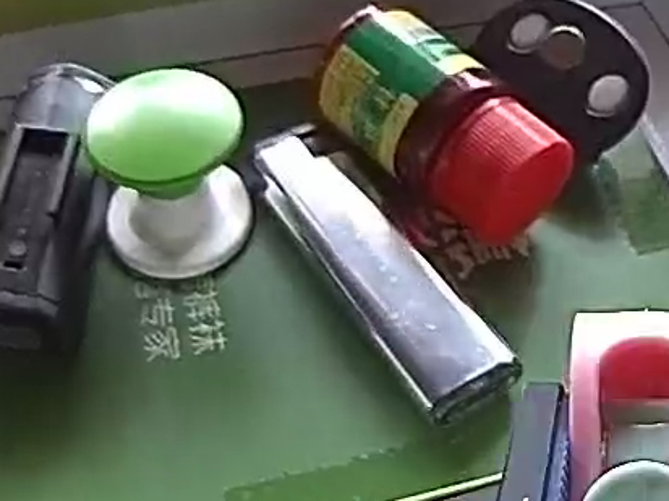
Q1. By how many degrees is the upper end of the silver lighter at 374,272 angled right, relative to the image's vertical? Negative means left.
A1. -40

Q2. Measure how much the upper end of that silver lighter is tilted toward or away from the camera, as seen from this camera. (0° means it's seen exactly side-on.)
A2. Away by 31°.

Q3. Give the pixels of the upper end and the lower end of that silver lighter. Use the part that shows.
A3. 266,137 and 488,404

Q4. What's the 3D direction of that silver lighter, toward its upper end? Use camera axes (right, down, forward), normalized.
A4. [-0.53, -0.65, 0.54]

